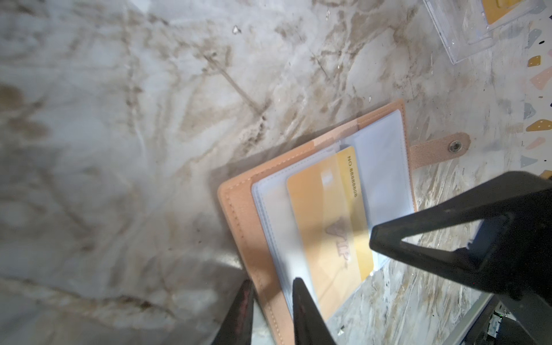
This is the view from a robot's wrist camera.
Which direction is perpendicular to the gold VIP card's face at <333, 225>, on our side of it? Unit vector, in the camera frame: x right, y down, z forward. (0.52, 0.00, -0.85)
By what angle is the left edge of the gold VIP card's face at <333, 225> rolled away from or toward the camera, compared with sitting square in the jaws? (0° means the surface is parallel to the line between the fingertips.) 30° toward
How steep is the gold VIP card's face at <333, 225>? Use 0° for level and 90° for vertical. 2°
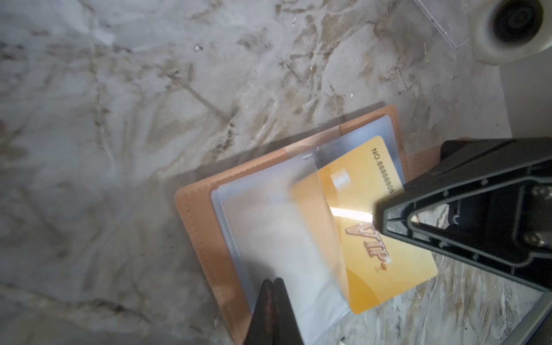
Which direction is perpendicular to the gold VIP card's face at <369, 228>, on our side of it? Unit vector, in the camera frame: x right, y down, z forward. (-0.09, 0.06, -0.99)
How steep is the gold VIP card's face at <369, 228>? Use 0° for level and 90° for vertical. 31°
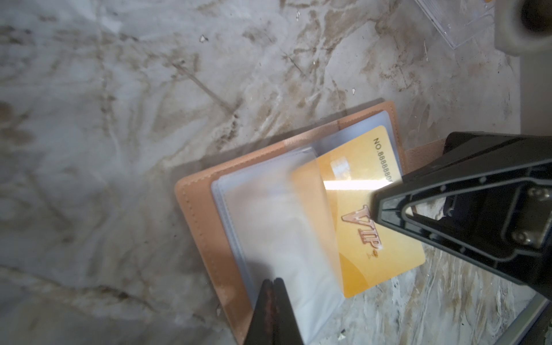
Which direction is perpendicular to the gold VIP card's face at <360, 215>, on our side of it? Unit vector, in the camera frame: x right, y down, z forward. (0.07, 0.07, -0.99)
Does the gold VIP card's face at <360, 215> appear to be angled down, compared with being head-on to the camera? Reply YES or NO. YES
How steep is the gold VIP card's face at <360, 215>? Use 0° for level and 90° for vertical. 24°
